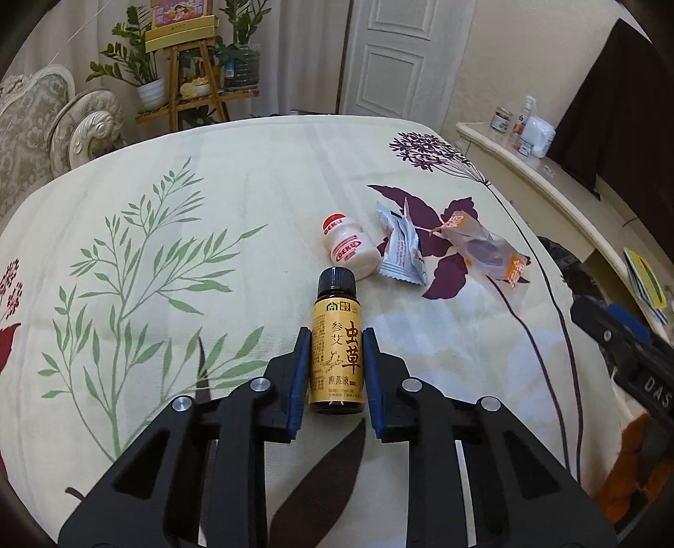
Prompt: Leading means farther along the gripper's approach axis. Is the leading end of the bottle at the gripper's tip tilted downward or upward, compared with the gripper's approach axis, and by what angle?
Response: 33° up

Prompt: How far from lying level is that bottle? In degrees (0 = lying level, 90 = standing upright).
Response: 4°

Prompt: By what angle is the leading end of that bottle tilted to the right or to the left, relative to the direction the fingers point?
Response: 1° right

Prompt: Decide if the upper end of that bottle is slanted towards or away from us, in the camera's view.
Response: Away

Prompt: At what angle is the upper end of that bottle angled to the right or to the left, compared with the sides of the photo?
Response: 1° right

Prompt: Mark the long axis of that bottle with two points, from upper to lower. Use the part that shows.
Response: 337,266 and 335,414

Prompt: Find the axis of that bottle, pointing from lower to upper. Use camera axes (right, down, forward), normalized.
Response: (0.01, -0.76, 0.65)

